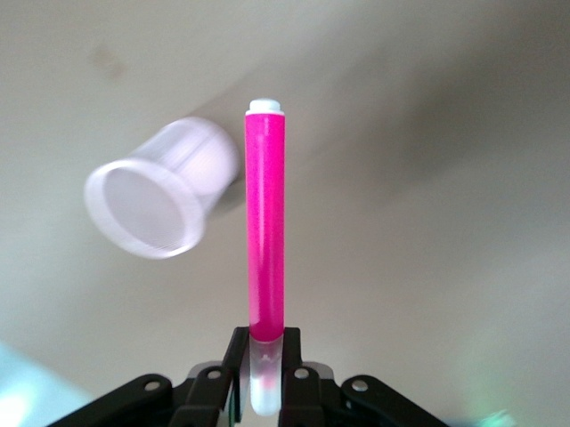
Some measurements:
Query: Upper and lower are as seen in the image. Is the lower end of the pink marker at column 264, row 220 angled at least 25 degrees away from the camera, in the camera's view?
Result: no
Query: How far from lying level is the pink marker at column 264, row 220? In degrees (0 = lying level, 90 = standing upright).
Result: 22 degrees
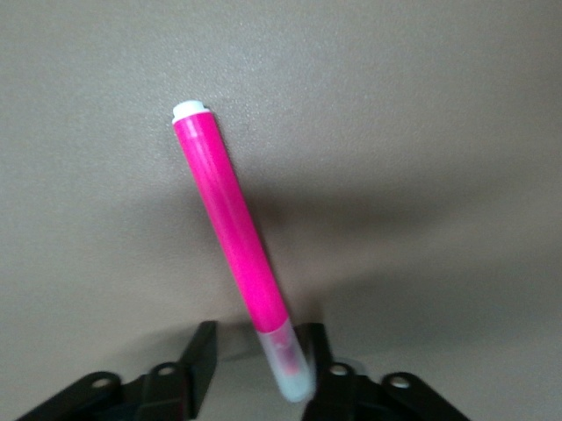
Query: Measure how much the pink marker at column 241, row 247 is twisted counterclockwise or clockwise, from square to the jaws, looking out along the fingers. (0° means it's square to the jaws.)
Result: 17 degrees counterclockwise
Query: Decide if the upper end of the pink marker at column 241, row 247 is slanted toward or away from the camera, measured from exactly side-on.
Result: toward
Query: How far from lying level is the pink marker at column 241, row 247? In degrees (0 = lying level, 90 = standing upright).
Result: 0 degrees
